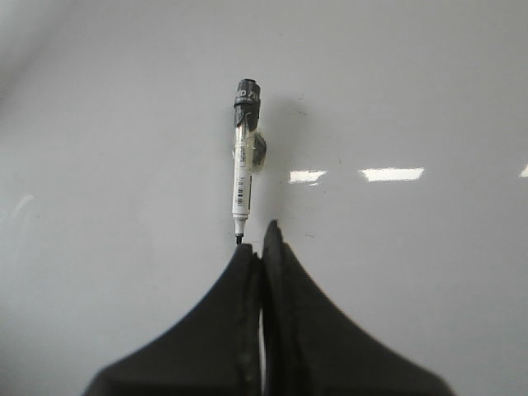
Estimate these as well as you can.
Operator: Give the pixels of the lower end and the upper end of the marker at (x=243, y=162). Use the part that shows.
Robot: (x=237, y=243) and (x=248, y=79)
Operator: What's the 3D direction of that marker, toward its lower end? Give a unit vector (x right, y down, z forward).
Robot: (-0.07, 0.98, 0.21)
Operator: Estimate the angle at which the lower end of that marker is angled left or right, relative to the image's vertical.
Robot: Left by 4 degrees
